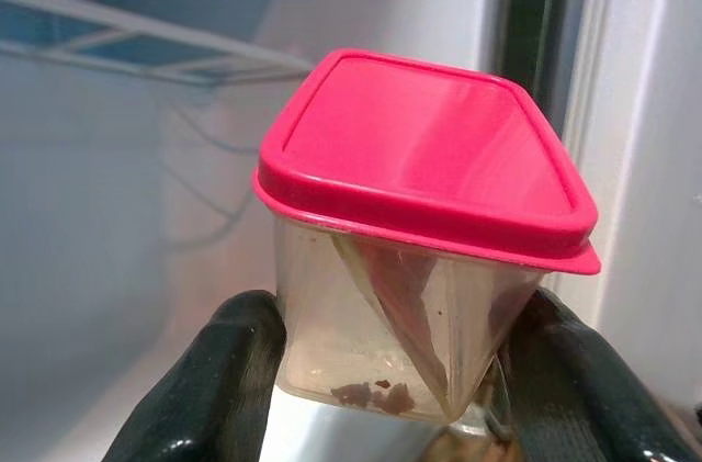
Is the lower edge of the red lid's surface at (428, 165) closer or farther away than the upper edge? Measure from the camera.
closer
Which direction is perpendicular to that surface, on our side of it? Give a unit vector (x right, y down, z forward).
(0.12, -0.84, -0.54)
